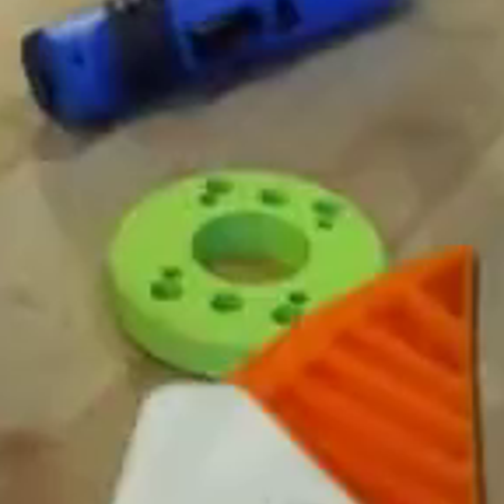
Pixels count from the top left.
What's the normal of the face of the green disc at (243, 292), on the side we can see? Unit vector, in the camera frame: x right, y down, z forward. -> [0.03, -0.77, -0.63]
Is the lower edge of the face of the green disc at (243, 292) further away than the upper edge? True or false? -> False.
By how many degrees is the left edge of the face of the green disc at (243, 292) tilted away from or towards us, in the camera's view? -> Towards by 2°.
